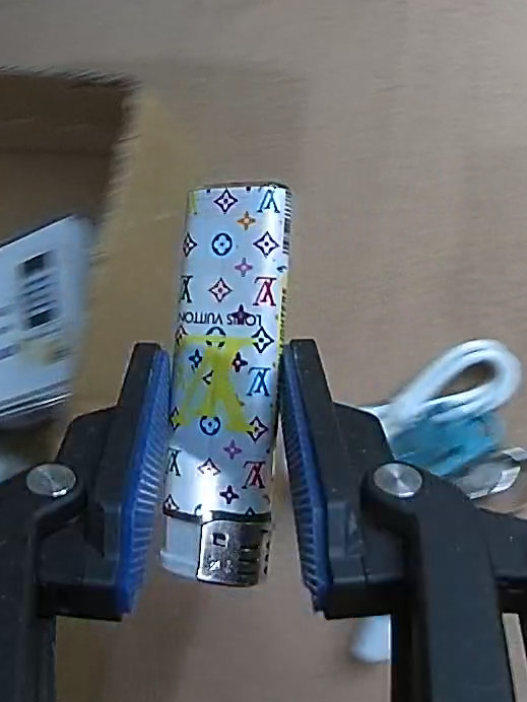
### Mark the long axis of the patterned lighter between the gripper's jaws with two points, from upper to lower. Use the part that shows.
239,181 and 210,583

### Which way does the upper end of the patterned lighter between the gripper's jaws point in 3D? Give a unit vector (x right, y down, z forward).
(0.06, -0.99, 0.08)

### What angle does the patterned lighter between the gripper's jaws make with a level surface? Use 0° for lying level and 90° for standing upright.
2 degrees

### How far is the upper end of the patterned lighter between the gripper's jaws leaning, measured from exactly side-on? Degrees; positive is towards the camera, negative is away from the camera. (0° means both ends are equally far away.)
-2

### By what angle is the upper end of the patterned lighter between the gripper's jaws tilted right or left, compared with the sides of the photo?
Right by 4 degrees

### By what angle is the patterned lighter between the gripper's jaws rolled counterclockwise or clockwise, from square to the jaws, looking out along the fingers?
Clockwise by 5 degrees

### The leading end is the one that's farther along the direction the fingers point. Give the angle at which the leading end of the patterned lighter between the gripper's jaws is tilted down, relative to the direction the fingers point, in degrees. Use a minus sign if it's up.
-57

